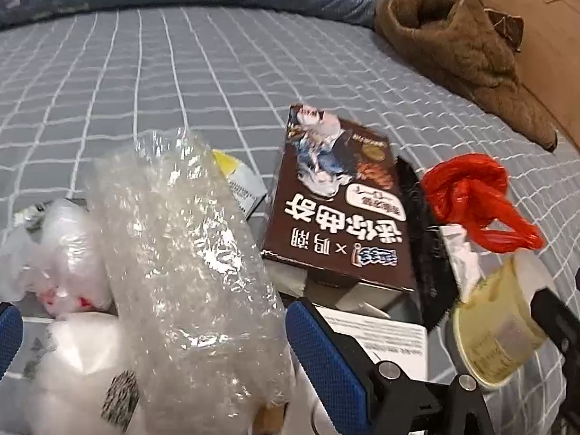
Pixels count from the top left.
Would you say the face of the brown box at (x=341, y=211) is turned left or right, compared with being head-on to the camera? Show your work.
Normal (right, down, forward): (0.23, -0.62, -0.75)
Result: right
